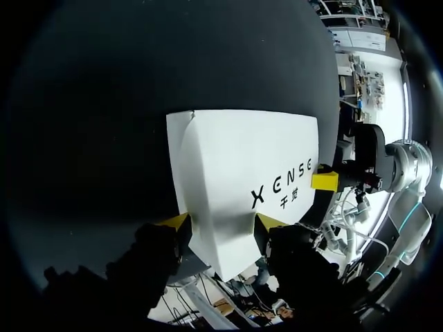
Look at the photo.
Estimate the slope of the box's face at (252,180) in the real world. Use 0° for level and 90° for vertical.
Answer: 9 degrees
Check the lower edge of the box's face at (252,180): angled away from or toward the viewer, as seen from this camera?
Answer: away from the viewer
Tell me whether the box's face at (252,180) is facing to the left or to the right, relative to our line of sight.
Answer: to the right
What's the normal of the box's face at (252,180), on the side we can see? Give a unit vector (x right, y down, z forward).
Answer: x=0.60, y=0.13, z=-0.79
